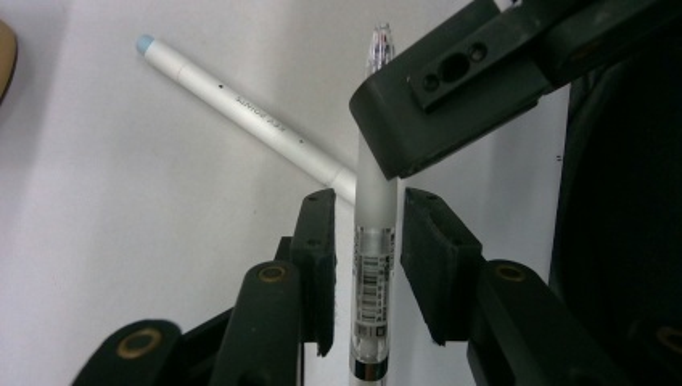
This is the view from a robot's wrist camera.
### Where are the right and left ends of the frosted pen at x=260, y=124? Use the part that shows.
x=359, y=193 and x=138, y=39

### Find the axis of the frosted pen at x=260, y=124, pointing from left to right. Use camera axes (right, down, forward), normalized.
(0.82, 0.57, -0.08)

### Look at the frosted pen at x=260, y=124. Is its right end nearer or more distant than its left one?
nearer

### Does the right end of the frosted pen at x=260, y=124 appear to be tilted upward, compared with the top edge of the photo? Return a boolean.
false

